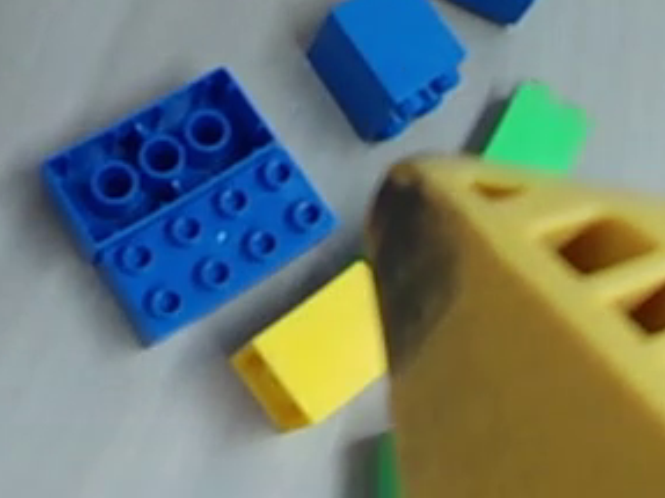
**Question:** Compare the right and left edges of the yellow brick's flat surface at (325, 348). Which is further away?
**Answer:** the right edge

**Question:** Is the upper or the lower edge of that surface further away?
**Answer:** the upper edge

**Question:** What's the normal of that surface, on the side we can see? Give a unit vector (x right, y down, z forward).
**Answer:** [0.29, -0.27, -0.92]

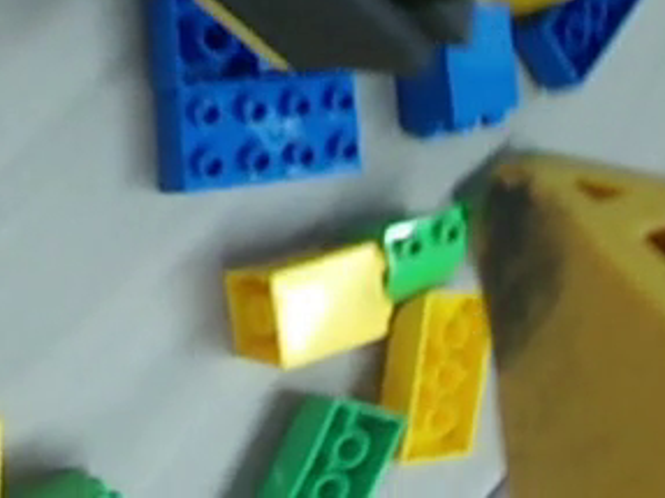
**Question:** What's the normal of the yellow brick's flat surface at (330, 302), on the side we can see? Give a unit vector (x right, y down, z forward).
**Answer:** [0.55, 0.03, -0.83]

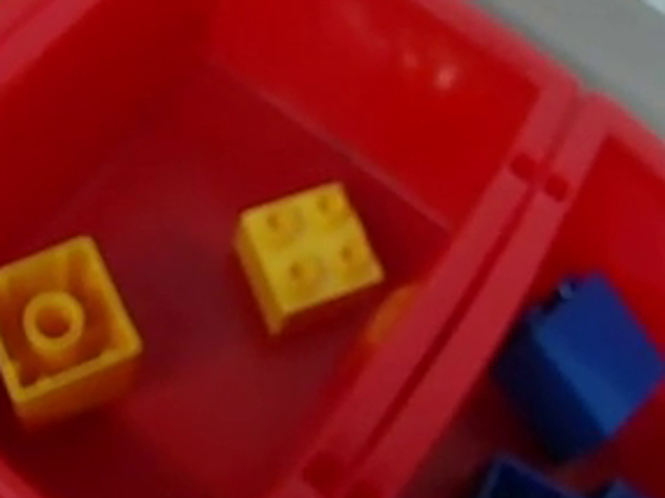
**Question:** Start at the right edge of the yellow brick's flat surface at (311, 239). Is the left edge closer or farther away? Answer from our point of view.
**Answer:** closer

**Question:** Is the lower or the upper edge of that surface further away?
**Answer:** the upper edge

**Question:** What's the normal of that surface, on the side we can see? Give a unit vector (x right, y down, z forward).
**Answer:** [0.16, -0.40, -0.90]

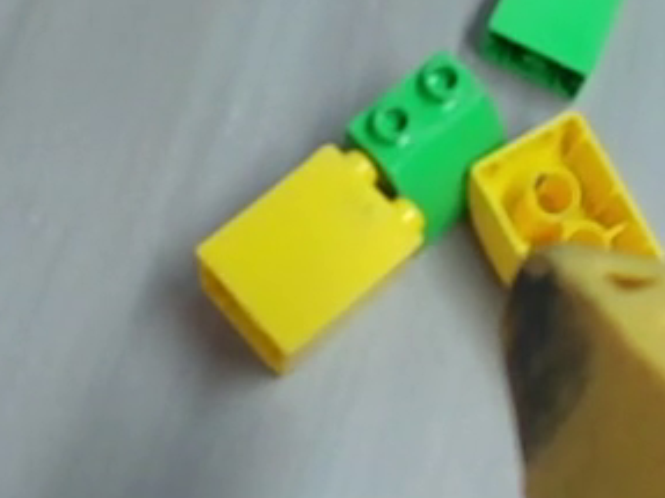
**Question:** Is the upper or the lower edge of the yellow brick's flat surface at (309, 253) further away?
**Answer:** the upper edge

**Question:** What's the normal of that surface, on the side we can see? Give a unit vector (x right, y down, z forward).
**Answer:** [0.08, -0.29, -0.96]

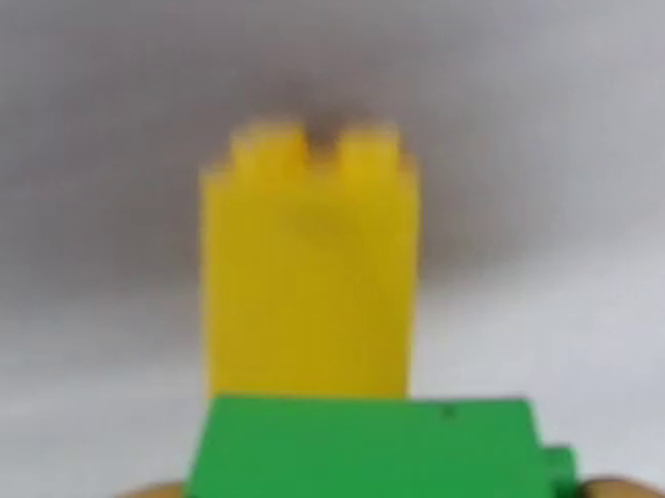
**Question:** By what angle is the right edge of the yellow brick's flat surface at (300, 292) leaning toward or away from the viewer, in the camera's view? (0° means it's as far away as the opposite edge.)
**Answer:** toward the viewer by 6 deg

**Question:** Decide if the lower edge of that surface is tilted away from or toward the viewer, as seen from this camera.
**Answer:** away from the viewer

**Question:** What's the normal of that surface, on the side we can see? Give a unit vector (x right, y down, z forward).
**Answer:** [-0.07, 0.23, -0.97]

